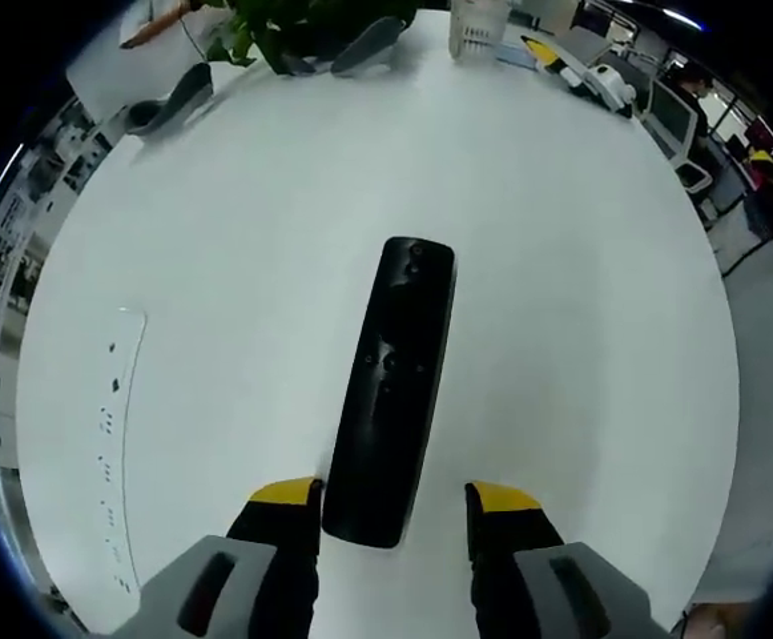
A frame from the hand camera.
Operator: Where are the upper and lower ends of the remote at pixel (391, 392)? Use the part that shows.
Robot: (423, 239) and (360, 544)
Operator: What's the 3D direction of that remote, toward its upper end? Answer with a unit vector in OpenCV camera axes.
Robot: [0.21, -0.93, 0.31]
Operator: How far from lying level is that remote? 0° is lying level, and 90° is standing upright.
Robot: 0°
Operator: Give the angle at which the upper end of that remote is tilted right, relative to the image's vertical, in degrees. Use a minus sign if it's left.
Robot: 12
